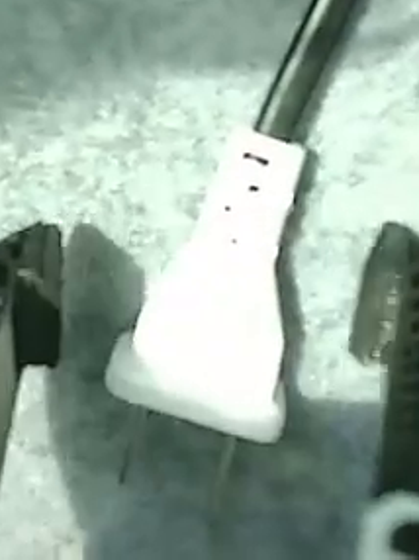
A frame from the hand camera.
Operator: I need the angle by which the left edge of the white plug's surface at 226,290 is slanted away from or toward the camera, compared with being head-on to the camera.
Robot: 1° away.
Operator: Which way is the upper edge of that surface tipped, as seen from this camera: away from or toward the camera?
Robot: Toward.
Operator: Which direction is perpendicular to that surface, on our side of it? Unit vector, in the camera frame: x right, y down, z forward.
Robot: x=-0.04, y=0.33, z=-0.94
